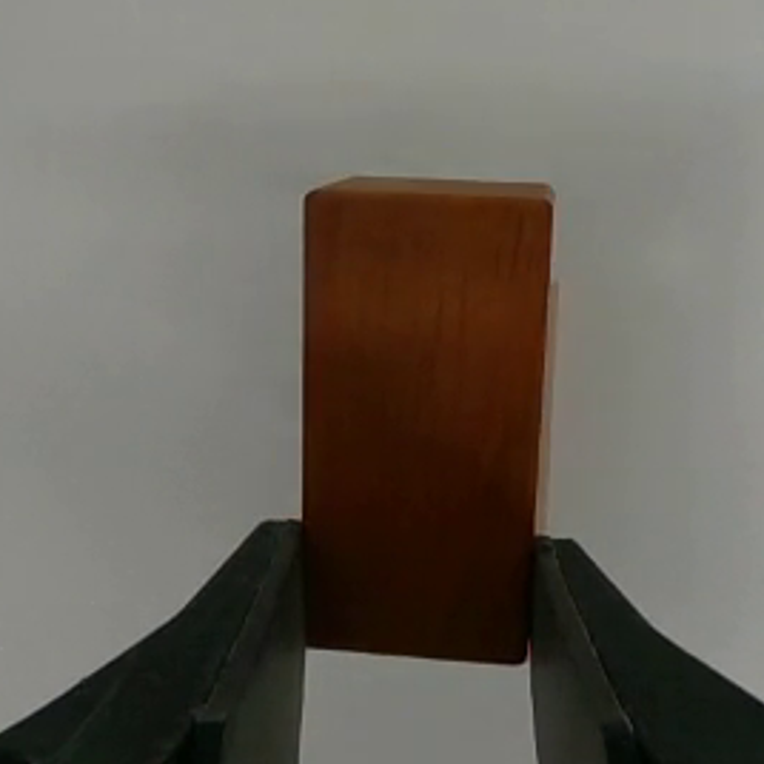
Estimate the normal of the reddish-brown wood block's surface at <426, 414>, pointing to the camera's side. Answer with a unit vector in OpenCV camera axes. x=-0.15, y=0.23, z=-0.96
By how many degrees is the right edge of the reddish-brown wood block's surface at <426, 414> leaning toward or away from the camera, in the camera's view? toward by 7 deg
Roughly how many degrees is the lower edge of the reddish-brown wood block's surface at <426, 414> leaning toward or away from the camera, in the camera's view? away by 15 deg
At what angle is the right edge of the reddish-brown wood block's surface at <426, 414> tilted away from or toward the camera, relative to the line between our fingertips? toward by 7 deg
